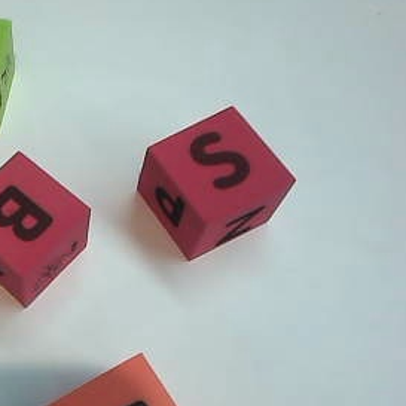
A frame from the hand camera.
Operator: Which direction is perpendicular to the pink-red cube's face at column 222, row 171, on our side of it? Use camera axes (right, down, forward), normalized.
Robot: x=0.17, y=-0.41, z=-0.89
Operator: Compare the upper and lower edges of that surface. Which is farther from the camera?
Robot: upper
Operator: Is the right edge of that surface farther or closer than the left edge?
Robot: farther
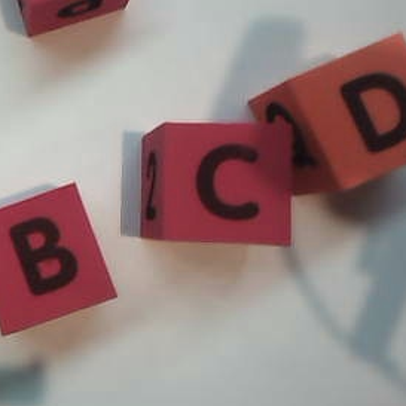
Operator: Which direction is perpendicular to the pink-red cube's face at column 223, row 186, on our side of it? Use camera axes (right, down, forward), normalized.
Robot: x=0.25, y=-0.04, z=-0.97
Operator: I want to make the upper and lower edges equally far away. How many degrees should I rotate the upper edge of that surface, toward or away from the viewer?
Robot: turn it 4° toward the viewer
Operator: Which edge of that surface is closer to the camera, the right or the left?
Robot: left
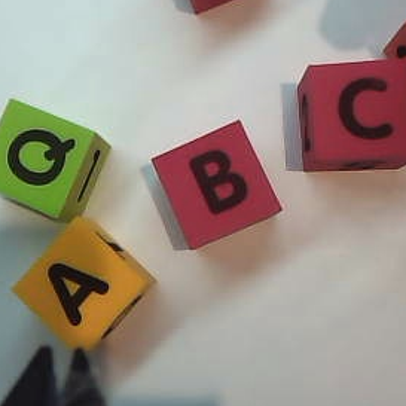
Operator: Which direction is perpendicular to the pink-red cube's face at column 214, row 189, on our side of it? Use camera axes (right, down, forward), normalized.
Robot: x=-0.04, y=-0.05, z=-1.00
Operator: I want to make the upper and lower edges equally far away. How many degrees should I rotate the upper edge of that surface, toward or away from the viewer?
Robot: turn it 4° toward the viewer
